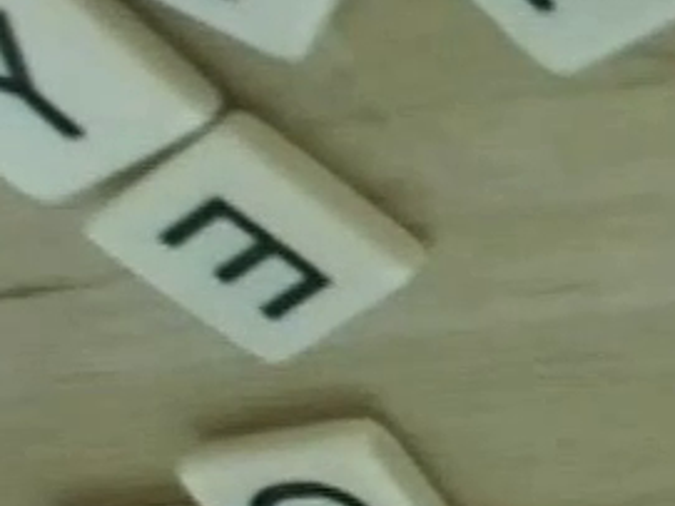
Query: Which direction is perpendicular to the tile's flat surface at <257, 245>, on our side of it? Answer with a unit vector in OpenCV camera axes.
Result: x=-0.41, y=0.58, z=-0.70
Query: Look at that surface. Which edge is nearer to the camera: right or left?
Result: The right edge.
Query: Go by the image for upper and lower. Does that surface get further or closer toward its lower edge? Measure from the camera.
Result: Further.
